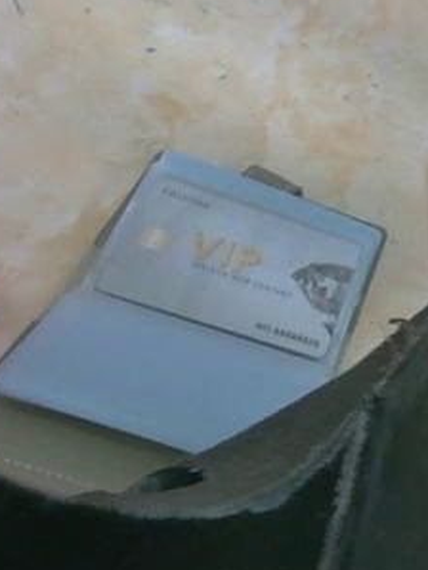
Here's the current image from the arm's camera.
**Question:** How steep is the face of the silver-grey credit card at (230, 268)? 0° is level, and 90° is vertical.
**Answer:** 8 degrees

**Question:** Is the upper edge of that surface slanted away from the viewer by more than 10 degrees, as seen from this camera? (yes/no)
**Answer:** Yes

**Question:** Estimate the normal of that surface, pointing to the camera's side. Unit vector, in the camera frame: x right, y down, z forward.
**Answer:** (0.07, -0.45, -0.89)

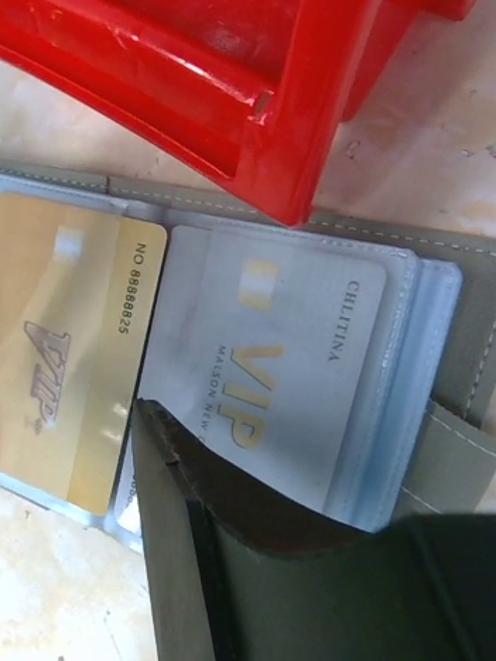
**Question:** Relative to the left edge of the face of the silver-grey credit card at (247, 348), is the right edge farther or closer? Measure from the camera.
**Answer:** Closer

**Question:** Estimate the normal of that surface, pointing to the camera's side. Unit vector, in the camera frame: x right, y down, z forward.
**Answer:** (-0.40, 0.01, -0.92)

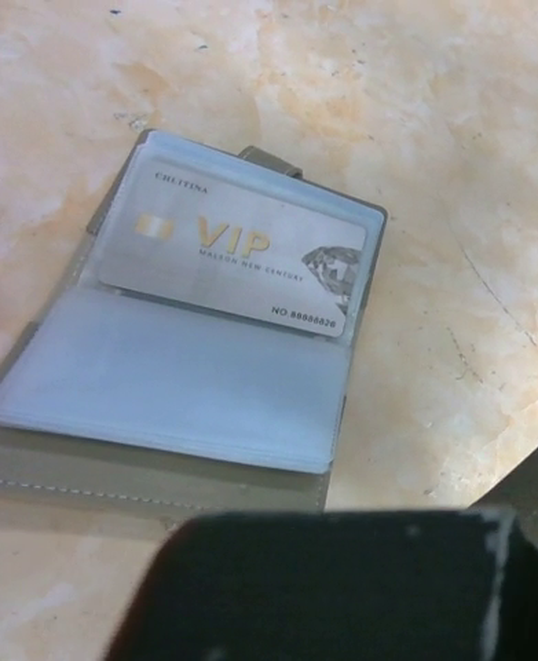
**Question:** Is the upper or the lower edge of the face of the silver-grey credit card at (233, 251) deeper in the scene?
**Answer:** Upper

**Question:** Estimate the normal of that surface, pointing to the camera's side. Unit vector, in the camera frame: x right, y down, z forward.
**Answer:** (0.08, -0.29, -0.95)

